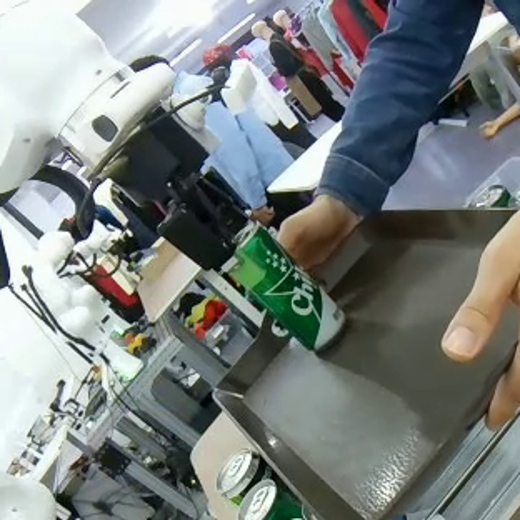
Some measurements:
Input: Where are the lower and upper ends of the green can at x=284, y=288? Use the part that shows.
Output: x=332, y=340 and x=235, y=236
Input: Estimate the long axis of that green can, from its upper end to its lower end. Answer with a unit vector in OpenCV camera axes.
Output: x=0.64, y=0.69, z=0.35
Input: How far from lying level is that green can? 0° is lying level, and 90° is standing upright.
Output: 82°
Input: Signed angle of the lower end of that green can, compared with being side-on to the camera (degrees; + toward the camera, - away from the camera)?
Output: -24
